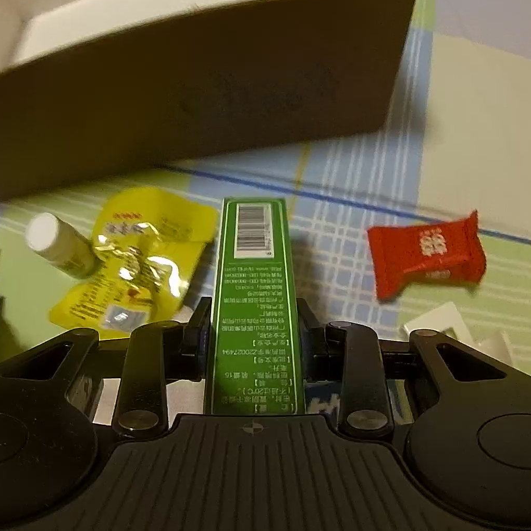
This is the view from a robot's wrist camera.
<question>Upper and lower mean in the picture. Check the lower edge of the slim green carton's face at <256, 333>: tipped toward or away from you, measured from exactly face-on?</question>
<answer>toward me</answer>
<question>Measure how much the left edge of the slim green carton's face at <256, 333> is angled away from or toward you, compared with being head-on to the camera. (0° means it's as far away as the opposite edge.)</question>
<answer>away from me by 3 degrees</answer>
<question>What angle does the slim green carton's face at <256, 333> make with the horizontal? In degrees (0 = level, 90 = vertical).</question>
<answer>30 degrees</answer>
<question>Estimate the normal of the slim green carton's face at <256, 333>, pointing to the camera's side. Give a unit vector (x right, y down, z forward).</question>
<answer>(-0.03, -0.70, -0.71)</answer>
